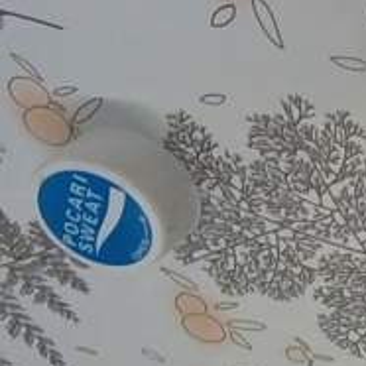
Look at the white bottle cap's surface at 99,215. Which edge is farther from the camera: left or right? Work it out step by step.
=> Normal (right, down, forward): [-0.48, 0.46, -0.75]
Result: the left edge
